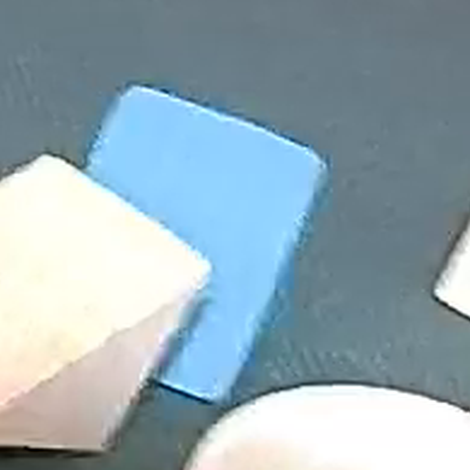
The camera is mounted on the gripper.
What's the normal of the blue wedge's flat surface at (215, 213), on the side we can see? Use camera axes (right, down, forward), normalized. [-0.10, -0.29, -0.95]
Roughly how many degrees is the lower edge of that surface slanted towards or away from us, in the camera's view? Towards by 18°.
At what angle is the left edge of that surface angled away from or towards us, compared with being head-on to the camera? Away by 7°.
